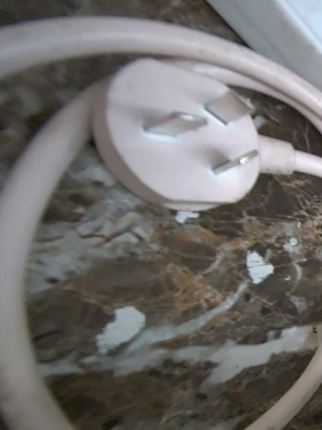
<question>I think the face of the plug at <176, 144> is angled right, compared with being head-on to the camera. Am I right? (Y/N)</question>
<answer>Y</answer>
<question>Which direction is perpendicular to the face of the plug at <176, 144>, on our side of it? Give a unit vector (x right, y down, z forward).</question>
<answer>x=0.25, y=-0.06, z=-0.97</answer>
